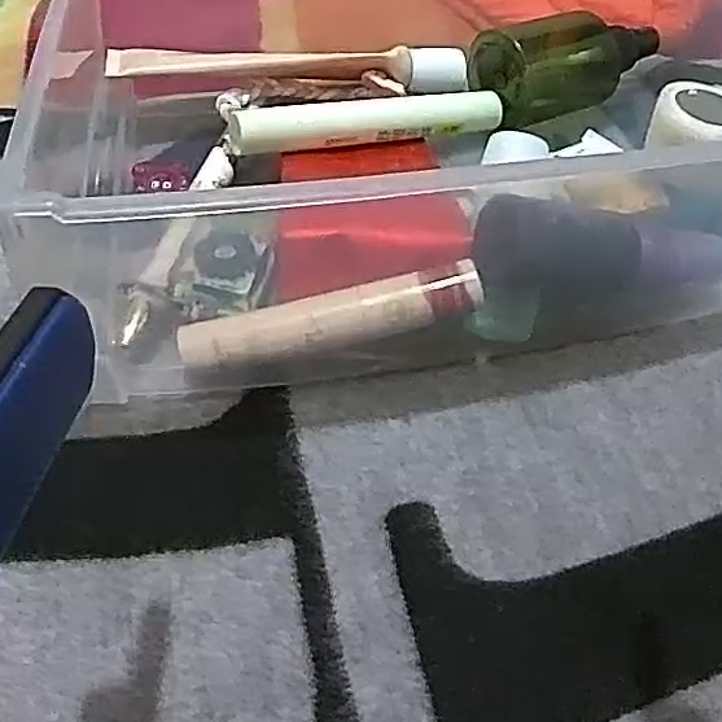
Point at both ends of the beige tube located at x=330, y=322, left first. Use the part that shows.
x=178, y=354 and x=480, y=283
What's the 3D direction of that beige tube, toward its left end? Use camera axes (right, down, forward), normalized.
(-0.97, 0.25, -0.01)
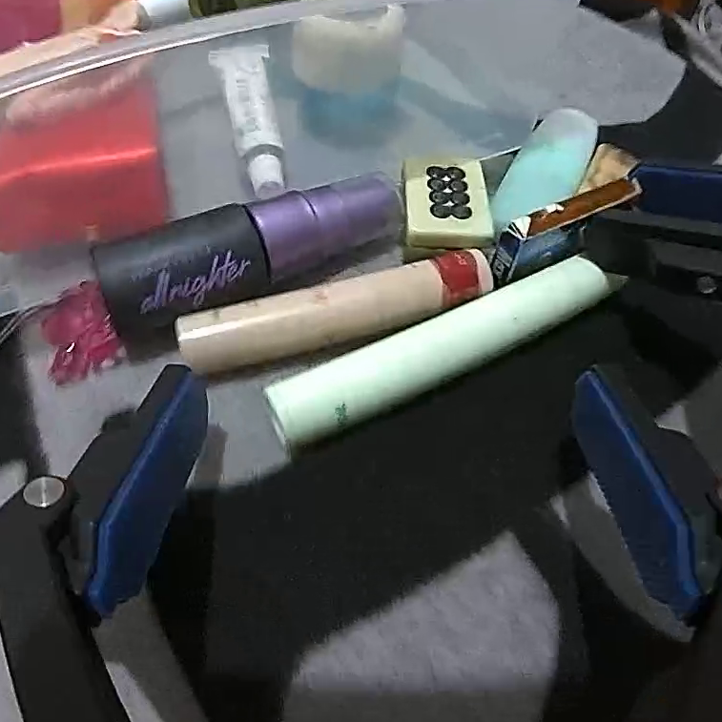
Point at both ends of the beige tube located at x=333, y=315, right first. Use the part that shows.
x=488, y=272 and x=179, y=353
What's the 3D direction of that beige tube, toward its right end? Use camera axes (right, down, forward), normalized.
(0.94, -0.28, 0.19)
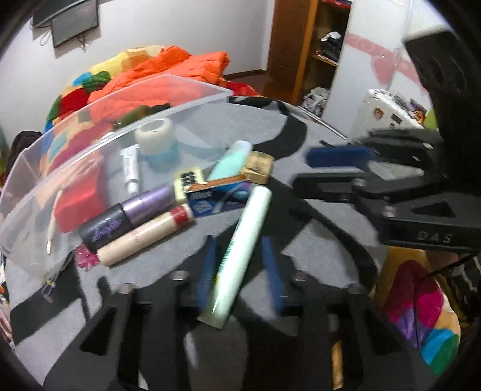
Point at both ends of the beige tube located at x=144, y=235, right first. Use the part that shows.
x=191, y=209 and x=99, y=261
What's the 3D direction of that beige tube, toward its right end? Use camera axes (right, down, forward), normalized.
(0.81, -0.46, 0.37)
